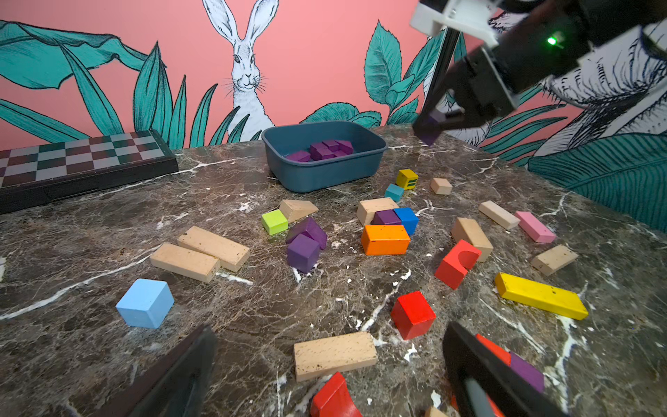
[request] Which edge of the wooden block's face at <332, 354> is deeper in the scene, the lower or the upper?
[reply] upper
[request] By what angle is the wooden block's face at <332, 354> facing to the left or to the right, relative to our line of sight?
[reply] right by 8 degrees
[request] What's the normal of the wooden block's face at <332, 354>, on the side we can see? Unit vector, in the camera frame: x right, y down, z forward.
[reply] [0.12, -0.78, -0.61]
